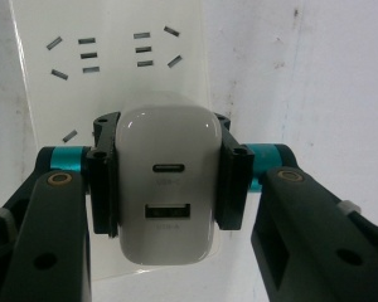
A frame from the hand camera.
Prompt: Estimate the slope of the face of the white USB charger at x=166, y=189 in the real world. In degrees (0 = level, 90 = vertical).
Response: 12°

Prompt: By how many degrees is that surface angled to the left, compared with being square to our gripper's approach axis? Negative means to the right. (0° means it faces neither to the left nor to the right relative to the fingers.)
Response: 1

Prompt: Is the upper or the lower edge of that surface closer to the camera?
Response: Upper

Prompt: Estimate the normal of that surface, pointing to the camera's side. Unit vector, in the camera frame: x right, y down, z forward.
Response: x=0.16, y=0.28, z=-0.95

